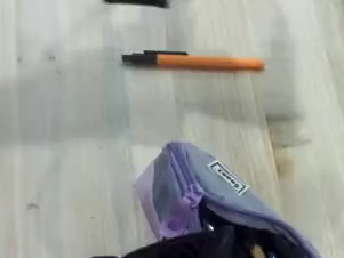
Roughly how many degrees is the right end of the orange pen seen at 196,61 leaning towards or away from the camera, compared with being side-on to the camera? 5 degrees away from the camera
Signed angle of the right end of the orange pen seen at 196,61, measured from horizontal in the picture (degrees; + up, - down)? -3
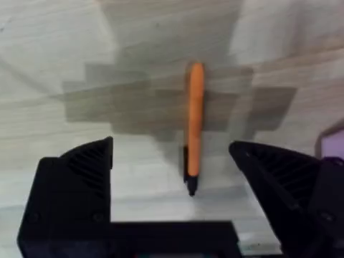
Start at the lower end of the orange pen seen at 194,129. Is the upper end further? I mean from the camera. No
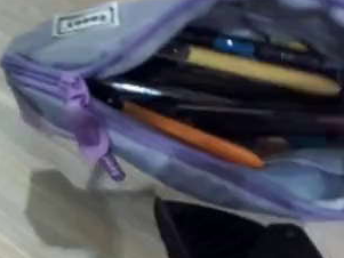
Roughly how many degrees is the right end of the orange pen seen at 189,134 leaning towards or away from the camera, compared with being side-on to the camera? 3 degrees towards the camera
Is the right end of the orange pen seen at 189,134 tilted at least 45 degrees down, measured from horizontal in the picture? No
